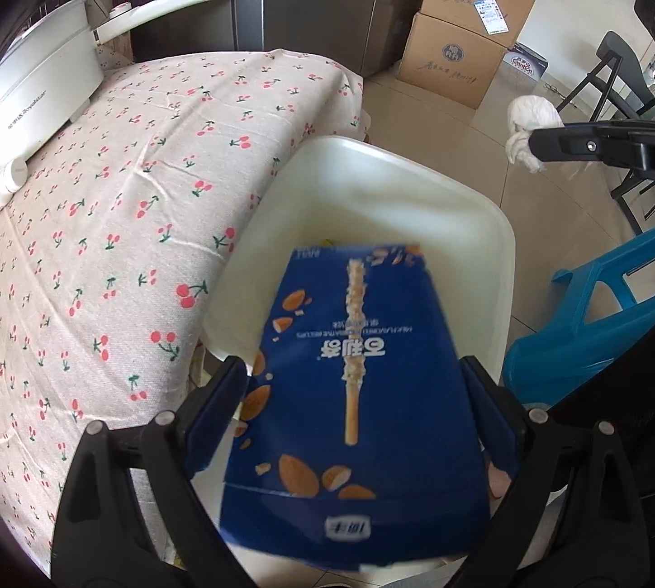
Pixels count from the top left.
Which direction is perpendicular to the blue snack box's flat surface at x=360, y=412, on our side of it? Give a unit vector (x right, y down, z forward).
(-0.14, -0.75, -0.64)

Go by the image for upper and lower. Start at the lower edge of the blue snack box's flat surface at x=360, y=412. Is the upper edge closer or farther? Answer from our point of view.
farther

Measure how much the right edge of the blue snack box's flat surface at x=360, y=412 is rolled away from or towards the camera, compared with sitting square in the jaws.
towards by 6 deg

